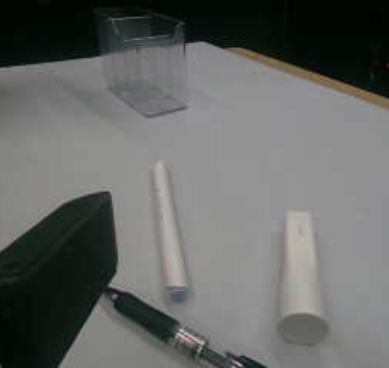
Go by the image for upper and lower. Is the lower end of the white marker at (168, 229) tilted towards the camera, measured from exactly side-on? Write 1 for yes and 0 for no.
1
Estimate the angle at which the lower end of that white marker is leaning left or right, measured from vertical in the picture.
Right by 8 degrees.
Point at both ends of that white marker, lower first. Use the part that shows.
(178, 301) and (158, 161)
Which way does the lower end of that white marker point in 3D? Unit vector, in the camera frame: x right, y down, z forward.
(0.16, 0.57, -0.81)
